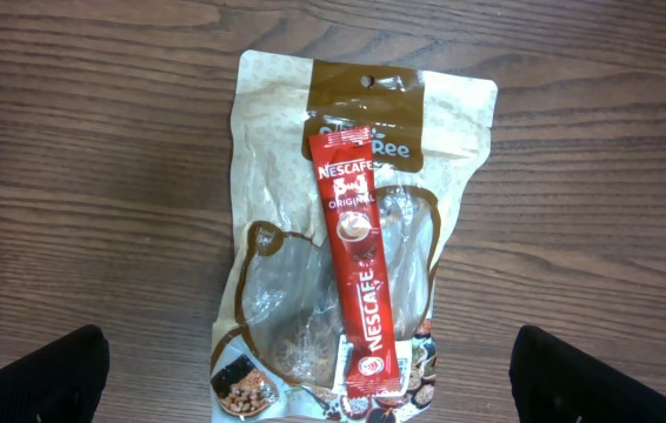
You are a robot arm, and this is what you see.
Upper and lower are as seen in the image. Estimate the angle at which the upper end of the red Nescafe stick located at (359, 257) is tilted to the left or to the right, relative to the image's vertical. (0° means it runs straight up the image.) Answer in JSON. {"direction": "left", "degrees": 9}
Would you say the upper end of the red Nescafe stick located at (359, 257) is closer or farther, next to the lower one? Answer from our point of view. closer
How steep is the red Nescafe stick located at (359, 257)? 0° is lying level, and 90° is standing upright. 2°
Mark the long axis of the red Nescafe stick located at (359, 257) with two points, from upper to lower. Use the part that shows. (339, 130) and (379, 395)
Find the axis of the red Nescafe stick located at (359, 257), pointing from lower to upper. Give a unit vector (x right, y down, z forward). x=-0.16, y=-0.98, z=-0.14
